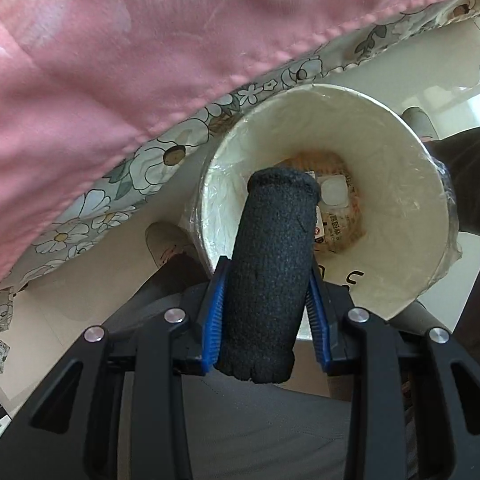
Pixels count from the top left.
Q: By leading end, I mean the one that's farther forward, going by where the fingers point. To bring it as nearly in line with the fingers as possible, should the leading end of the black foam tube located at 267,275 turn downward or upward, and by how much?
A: turn it down by 48 degrees
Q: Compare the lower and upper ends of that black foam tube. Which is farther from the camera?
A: upper
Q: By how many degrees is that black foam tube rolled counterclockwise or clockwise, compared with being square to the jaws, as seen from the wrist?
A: CW by 12 degrees
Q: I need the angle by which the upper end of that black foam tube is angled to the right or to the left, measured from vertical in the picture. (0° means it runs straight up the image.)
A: right by 9 degrees
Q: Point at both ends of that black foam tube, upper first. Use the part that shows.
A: 284,168 and 250,381
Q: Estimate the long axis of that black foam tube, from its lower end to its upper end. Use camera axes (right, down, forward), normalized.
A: x=0.19, y=-0.94, z=0.29
